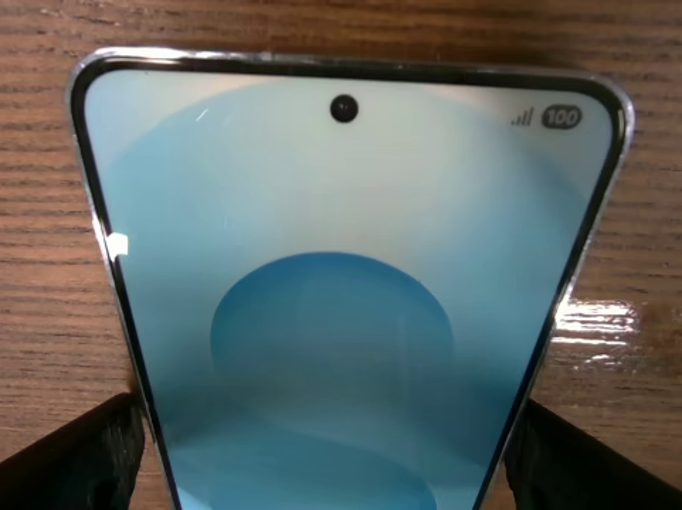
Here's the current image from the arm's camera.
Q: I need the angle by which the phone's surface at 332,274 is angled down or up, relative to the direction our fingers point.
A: 4° down
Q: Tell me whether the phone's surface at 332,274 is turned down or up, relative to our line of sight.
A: Down
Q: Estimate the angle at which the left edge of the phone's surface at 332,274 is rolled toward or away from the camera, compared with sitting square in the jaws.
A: 2° away from the camera
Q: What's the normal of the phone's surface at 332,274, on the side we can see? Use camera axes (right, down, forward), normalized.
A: (-0.01, 0.49, -0.87)
